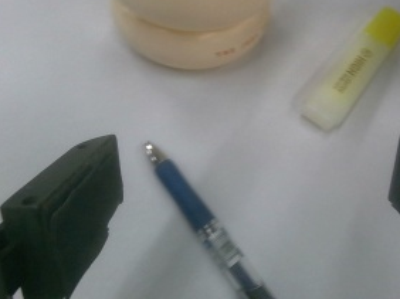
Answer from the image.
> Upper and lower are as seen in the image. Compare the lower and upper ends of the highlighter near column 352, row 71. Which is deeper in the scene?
the upper end
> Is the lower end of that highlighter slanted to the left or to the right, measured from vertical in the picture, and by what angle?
38° to the left
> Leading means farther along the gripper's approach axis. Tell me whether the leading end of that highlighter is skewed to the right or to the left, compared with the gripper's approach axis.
to the right
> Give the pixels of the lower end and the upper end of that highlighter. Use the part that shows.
column 312, row 122 and column 399, row 12
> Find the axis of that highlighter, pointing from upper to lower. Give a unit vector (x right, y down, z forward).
x=-0.66, y=0.68, z=-0.33
